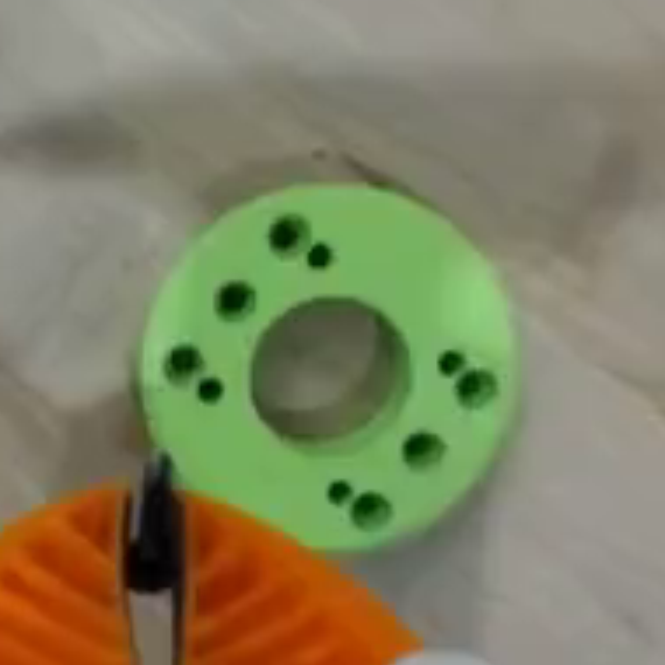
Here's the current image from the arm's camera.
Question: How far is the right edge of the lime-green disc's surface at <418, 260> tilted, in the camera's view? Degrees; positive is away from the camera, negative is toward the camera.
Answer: 12

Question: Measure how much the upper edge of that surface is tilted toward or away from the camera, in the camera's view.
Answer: toward the camera by 5°

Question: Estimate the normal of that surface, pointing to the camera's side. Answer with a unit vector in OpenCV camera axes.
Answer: x=0.15, y=0.14, z=-0.98

